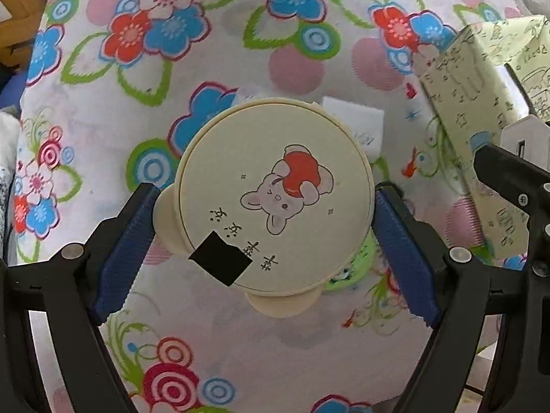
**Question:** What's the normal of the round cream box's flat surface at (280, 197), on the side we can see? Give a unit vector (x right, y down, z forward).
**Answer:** x=0.12, y=0.01, z=-0.99

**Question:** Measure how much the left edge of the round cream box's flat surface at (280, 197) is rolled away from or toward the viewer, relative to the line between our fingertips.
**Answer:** Toward by 4 degrees.

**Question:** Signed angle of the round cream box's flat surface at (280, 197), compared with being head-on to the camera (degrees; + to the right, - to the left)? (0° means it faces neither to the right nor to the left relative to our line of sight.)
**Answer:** 8

